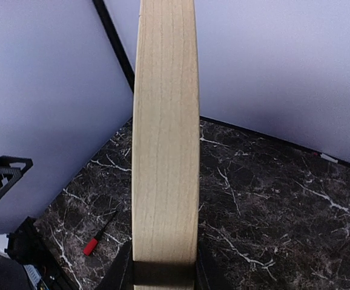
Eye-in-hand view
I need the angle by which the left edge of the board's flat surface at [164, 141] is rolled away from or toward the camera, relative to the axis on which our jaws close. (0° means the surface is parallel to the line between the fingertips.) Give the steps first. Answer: Normal (right, down, forward): x=0.01, y=-0.07, z=-1.00
Line between the fingertips: x=1.00, y=-0.01, z=0.05
Result: away by 2°
